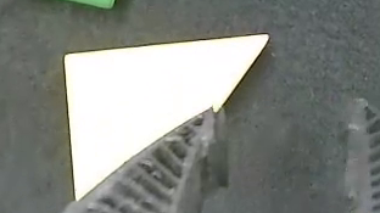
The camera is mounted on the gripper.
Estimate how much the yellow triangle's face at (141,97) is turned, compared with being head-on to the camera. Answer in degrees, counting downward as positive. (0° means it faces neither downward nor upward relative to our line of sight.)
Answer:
-20
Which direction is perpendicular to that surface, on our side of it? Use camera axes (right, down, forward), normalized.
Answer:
(0.08, -0.33, -0.94)
